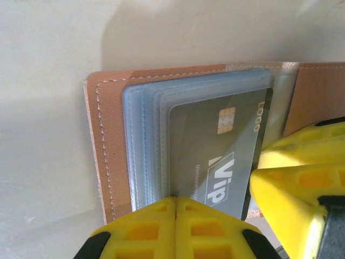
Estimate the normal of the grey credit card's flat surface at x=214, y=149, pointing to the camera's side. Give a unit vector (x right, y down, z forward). (0.48, 0.36, -0.80)
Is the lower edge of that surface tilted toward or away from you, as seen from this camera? away
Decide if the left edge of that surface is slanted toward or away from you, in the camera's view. toward
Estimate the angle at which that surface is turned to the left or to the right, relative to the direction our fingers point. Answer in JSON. {"direction": "right", "degrees": 29}
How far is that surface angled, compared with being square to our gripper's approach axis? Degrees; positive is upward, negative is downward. 1
